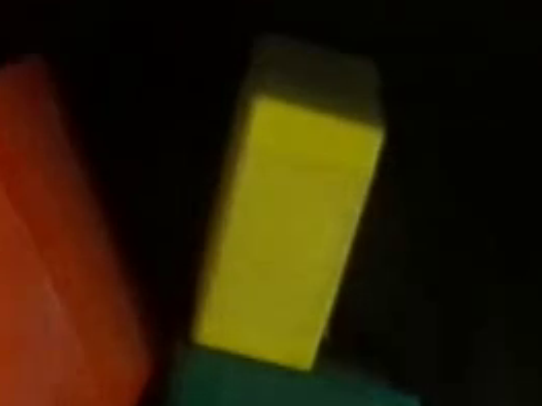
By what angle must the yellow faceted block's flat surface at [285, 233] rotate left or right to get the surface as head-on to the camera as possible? Turn it left by 4°
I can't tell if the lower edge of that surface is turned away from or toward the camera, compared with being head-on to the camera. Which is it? Away
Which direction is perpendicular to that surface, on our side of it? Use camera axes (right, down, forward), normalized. [0.06, 0.23, -0.97]
